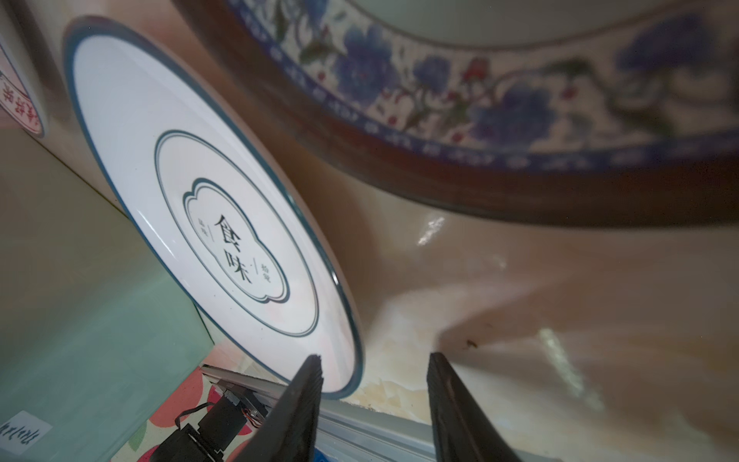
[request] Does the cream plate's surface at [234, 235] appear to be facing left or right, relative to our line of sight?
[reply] left
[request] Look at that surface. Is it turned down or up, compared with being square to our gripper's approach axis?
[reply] down
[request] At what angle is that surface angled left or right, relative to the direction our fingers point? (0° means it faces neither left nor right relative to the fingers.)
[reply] 31 degrees left
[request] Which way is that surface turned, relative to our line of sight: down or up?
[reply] down
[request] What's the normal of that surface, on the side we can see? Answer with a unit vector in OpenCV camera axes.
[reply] [-0.51, 0.54, -0.67]
